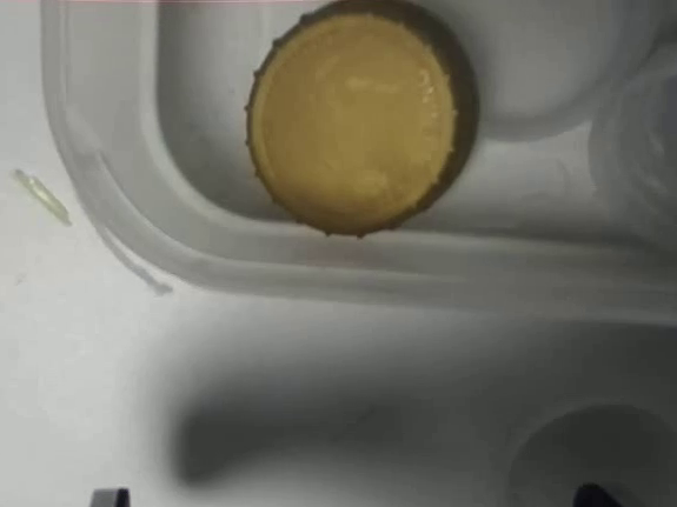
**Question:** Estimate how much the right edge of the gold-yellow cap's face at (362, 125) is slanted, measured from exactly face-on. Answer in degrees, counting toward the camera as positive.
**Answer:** 9

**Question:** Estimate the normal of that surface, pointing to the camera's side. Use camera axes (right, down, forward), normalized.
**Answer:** x=-0.18, y=0.27, z=-0.95

